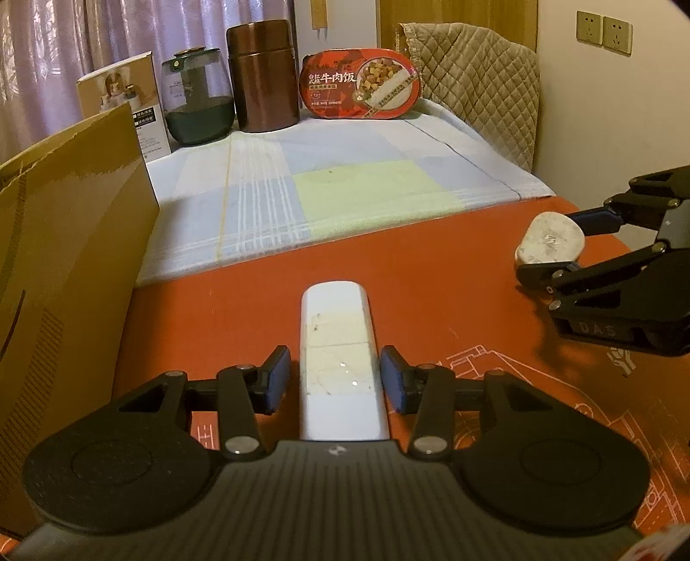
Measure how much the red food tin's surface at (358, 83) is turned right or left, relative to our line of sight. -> 6 deg left
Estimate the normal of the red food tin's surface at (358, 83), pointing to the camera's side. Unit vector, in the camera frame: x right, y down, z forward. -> [-0.14, 0.46, -0.88]
